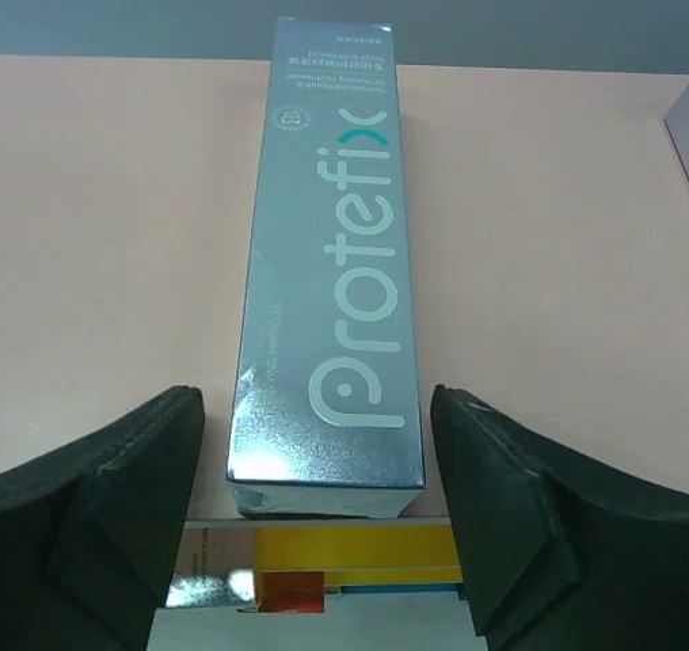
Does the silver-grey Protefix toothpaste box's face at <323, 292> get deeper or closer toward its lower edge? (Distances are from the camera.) Closer
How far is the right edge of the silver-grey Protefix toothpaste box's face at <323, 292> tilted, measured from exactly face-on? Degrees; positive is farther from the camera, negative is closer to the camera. 4
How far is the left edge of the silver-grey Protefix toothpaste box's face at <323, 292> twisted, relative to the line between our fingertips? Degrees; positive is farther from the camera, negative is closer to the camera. -2
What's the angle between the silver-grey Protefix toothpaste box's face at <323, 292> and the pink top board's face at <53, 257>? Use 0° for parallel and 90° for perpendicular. 2°
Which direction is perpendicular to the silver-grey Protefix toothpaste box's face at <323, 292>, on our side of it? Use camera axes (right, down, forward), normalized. x=0.09, y=-0.51, z=-0.86
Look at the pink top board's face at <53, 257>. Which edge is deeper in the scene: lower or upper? The upper edge
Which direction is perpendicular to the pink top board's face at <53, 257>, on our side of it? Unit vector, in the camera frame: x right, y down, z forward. x=0.09, y=-0.48, z=-0.87
